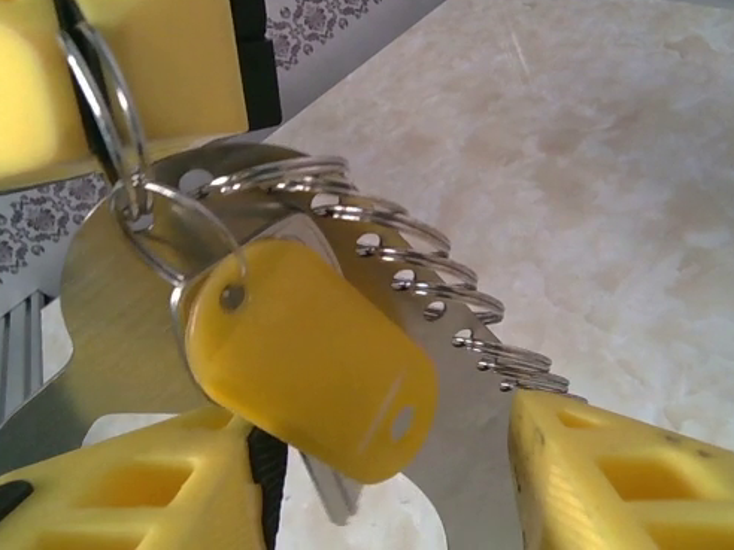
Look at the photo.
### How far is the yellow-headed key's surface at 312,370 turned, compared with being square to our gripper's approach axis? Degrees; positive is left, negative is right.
-38

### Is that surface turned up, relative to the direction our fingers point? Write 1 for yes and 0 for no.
1

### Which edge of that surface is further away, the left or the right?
right

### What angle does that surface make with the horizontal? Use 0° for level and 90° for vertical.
73°

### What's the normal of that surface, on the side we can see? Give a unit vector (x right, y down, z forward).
[0.52, 0.06, -0.85]

